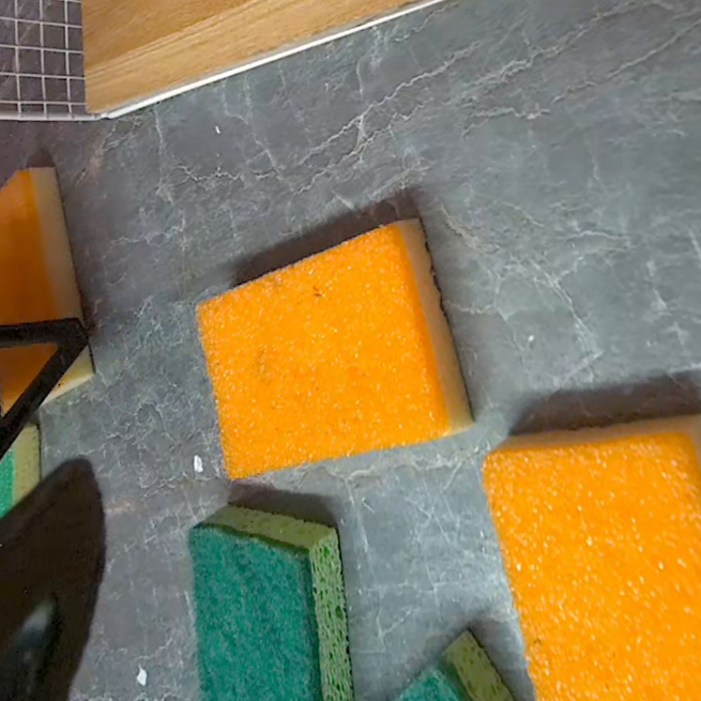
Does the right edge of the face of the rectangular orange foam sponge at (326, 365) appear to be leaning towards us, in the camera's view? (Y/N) Y
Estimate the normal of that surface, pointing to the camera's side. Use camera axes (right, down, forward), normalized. [-0.67, 0.21, -0.71]
